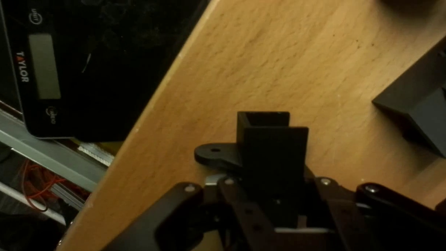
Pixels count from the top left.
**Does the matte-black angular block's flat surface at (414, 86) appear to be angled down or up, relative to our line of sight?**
Up.

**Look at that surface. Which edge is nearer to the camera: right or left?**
Right.

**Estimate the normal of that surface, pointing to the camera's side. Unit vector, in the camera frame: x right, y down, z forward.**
[-0.73, -0.63, -0.25]

